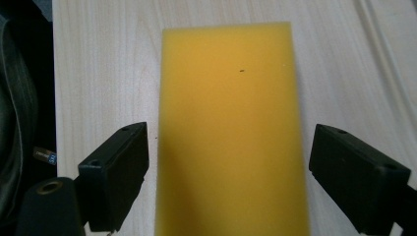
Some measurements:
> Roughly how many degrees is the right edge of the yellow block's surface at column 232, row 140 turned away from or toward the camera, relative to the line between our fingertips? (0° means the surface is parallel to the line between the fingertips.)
toward by 5 degrees
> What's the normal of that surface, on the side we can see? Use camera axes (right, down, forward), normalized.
x=-0.08, y=-0.20, z=-0.98
